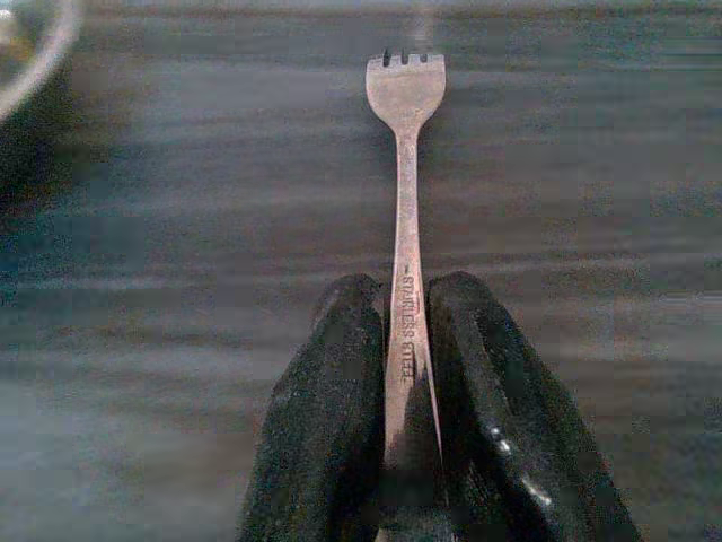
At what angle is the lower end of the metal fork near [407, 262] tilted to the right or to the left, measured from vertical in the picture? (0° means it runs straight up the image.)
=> Right by 1 degree.
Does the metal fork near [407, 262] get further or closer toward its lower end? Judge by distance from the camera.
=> Closer.
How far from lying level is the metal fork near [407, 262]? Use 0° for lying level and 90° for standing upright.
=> 1 degree.
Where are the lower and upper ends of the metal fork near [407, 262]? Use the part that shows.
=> [410, 470] and [404, 53]
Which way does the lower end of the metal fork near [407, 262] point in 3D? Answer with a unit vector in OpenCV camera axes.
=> (-0.04, 0.85, -0.53)
